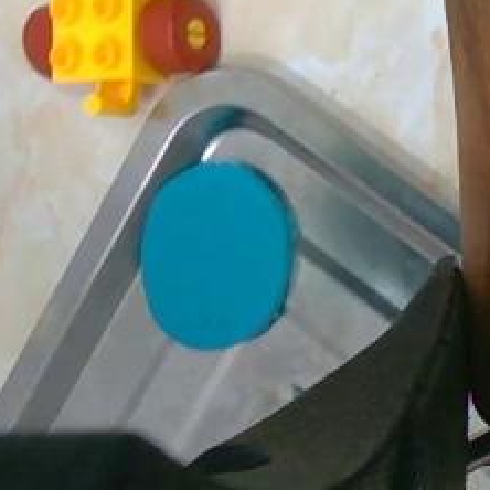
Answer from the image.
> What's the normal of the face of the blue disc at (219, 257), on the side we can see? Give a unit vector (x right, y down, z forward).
x=-0.55, y=0.09, z=-0.83
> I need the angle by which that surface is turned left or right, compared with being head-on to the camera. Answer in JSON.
{"direction": "left", "degrees": 35}
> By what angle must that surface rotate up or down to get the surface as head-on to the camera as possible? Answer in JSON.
{"turn": "up", "degrees": 7}
